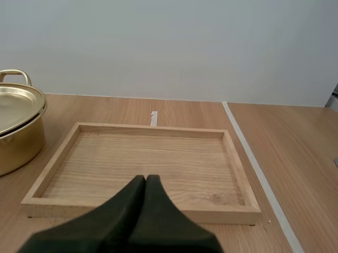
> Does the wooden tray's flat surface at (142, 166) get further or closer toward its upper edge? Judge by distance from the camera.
Further
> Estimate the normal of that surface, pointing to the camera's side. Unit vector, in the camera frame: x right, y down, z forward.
x=0.06, y=-0.82, z=-0.57
